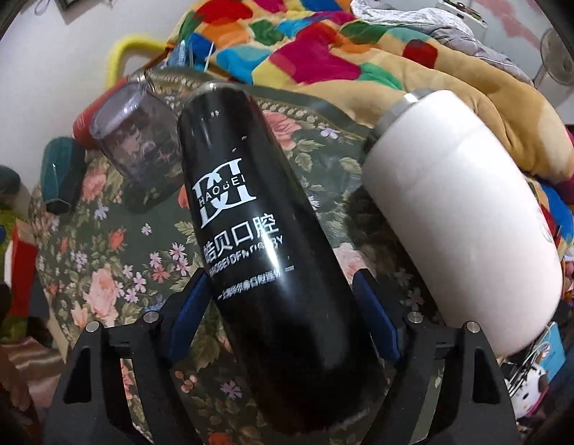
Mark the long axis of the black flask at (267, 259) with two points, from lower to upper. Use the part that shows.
(343, 426) and (203, 84)
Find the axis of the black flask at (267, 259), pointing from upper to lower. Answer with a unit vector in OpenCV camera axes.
[0.39, 0.87, -0.30]
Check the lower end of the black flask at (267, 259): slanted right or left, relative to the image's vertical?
Right
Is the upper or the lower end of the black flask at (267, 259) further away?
Upper
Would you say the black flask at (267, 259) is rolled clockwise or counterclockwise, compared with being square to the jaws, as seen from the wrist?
Counterclockwise
